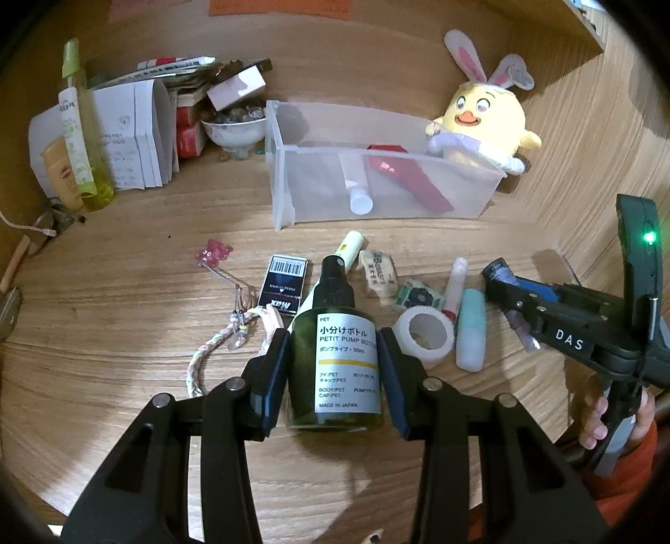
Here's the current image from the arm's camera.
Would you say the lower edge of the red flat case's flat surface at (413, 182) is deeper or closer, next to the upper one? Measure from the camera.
deeper

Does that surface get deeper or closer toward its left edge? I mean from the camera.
closer

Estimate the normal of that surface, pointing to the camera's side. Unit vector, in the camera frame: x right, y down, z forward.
(0.25, 0.80, -0.54)

